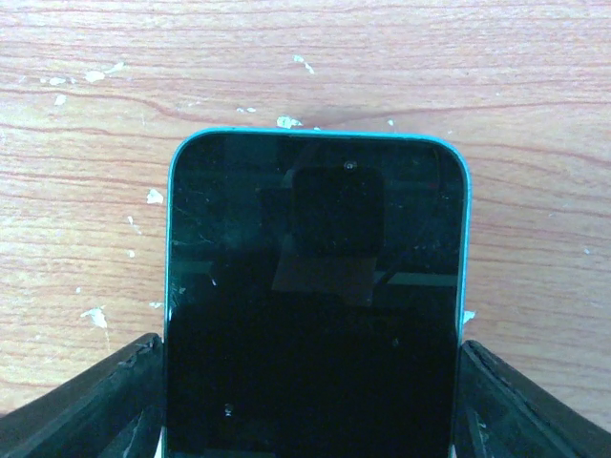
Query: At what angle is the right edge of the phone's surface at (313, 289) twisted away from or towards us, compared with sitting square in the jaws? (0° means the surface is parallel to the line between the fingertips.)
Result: 0 deg
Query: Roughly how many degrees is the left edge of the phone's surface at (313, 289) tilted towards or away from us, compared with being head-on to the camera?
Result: 0 deg
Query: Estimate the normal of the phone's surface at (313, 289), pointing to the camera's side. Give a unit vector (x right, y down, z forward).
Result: (-0.03, 0.02, -1.00)
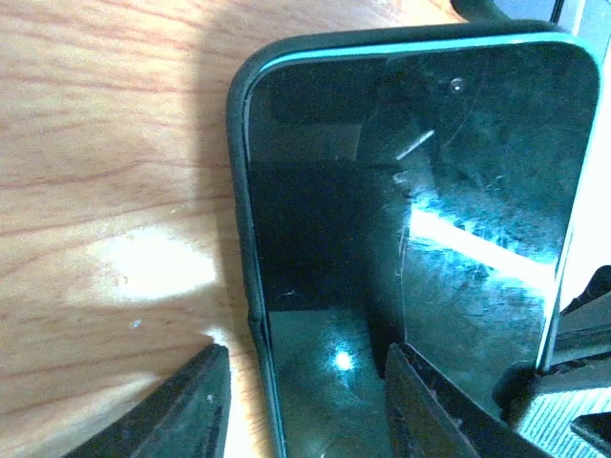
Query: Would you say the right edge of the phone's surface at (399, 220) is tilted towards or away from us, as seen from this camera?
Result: away
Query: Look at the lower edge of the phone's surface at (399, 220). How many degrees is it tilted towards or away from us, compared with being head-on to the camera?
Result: 21 deg away
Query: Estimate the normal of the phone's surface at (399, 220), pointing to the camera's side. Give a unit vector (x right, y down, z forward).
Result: (0.11, 0.36, -0.93)
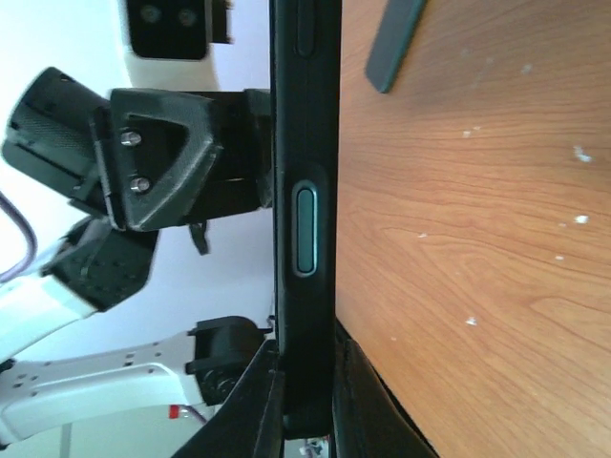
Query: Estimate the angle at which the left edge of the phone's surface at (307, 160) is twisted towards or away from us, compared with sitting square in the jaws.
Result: 10 deg towards
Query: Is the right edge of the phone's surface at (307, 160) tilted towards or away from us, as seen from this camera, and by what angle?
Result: 9 deg away
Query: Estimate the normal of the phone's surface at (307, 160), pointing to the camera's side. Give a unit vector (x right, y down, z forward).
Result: (0.15, 0.25, -0.96)
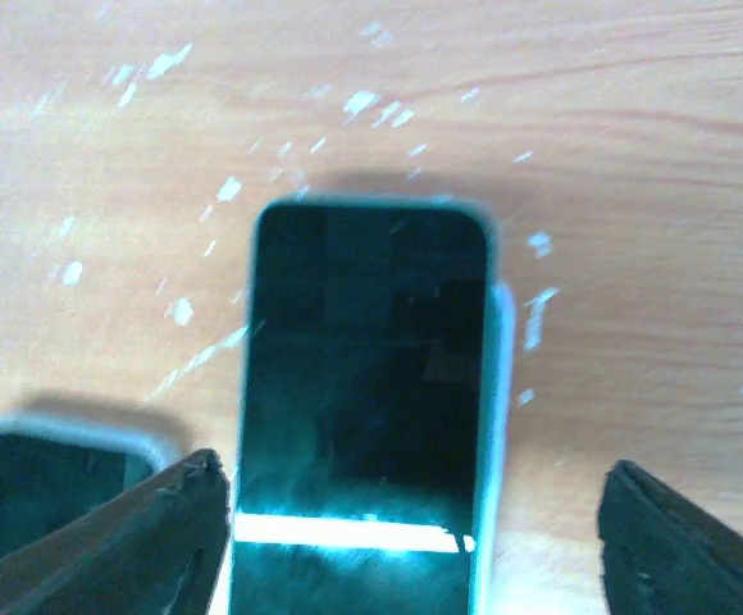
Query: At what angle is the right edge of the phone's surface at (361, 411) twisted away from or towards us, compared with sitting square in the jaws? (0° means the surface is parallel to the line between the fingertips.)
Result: 7 deg towards
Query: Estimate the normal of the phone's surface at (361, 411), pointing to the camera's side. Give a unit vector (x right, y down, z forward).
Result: (-0.21, -0.06, -0.98)
